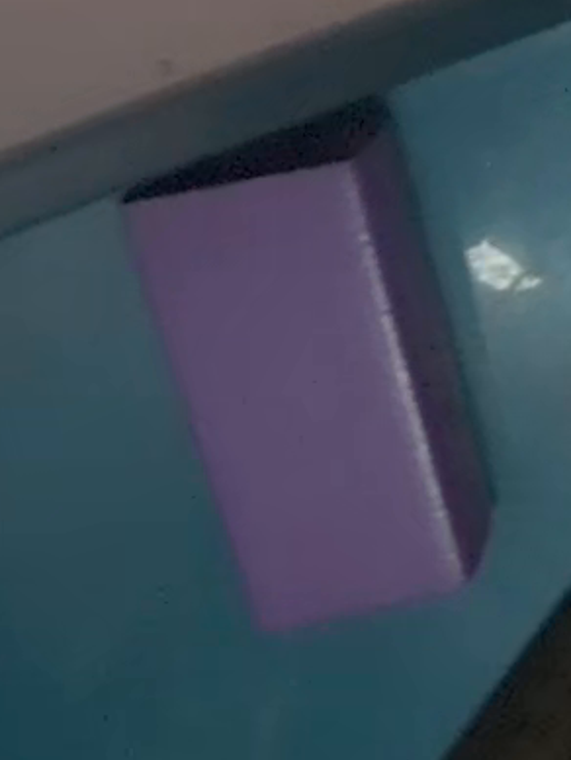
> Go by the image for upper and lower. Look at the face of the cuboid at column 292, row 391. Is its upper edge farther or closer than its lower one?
closer
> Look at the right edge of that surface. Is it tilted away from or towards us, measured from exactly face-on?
towards us
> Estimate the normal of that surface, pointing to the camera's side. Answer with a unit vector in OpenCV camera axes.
x=-0.28, y=0.54, z=-0.79
